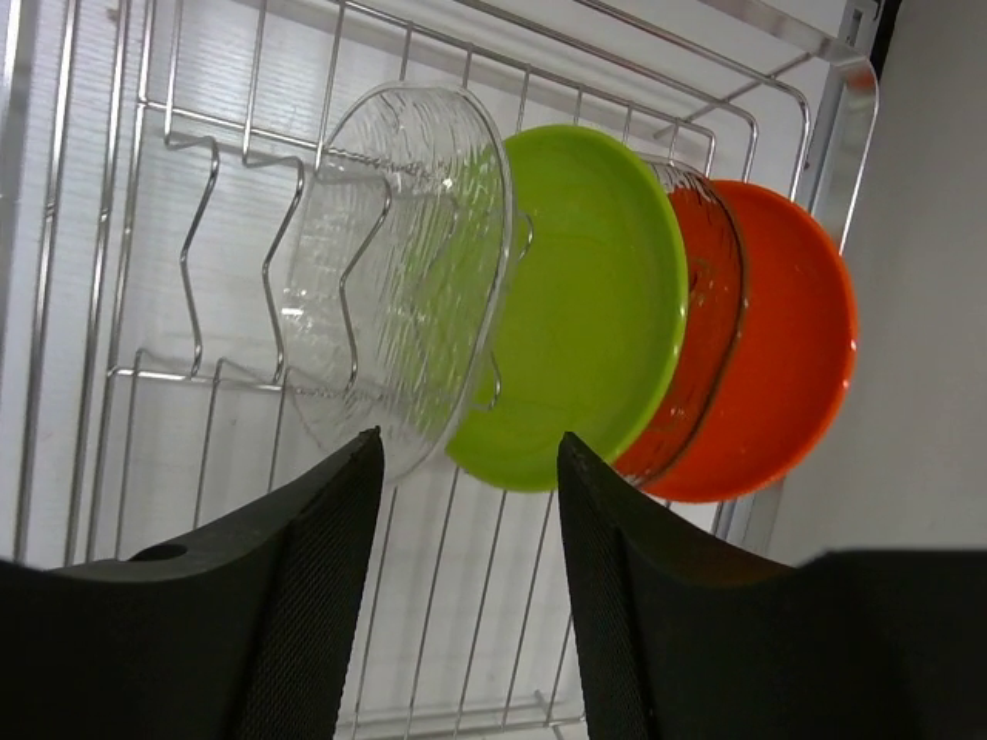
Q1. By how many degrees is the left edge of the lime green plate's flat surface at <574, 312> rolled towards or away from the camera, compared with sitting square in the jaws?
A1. Away from the camera by 41 degrees.

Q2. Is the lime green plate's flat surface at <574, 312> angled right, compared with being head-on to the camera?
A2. Nope.

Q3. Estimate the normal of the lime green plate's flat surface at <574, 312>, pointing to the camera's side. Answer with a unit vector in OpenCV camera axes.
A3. (-0.66, -0.06, -0.75)

